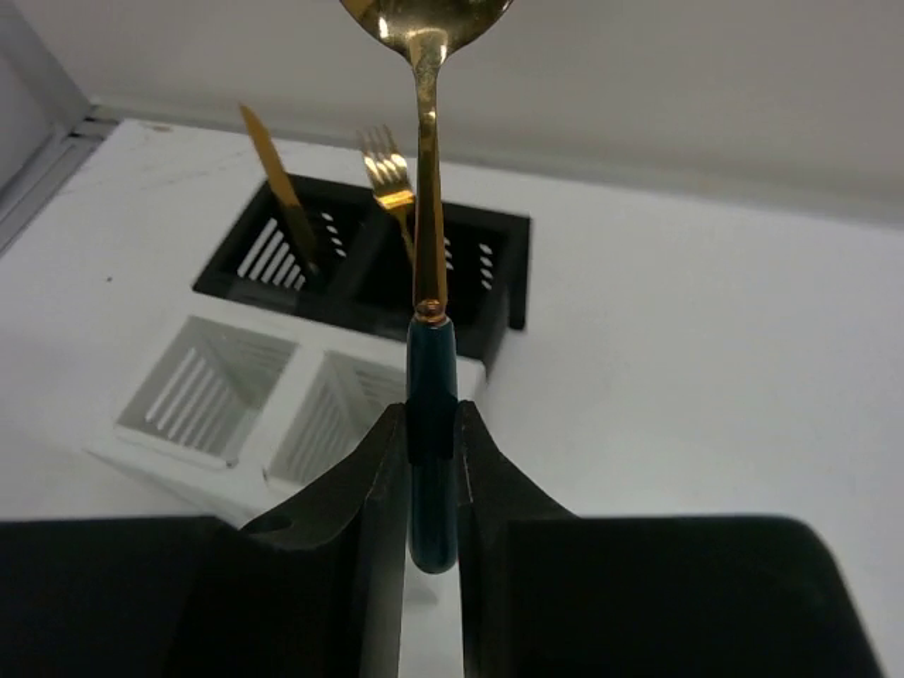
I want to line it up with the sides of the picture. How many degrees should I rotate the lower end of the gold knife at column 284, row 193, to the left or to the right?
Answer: turn it 23 deg left
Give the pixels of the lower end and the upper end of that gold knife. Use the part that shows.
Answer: column 319, row 274 and column 246, row 103
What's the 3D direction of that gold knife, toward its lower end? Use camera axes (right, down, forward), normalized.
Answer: x=0.33, y=0.90, z=0.30
